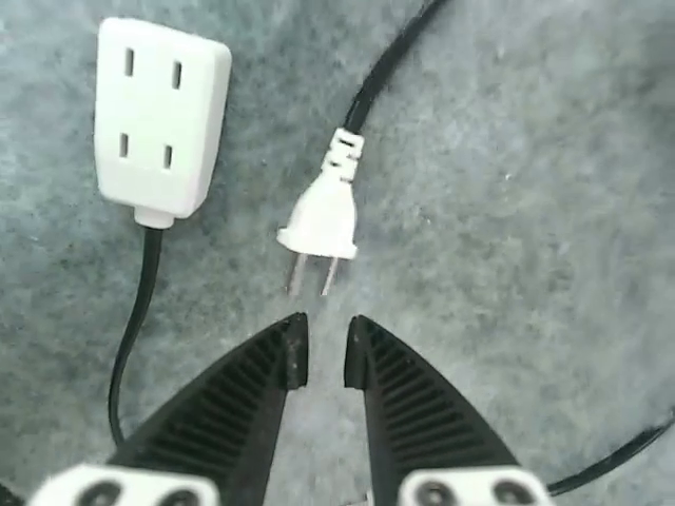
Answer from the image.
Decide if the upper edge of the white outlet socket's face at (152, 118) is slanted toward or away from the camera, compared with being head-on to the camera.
Toward.

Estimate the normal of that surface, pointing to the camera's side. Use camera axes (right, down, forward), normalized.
(-0.02, 0.39, -0.92)

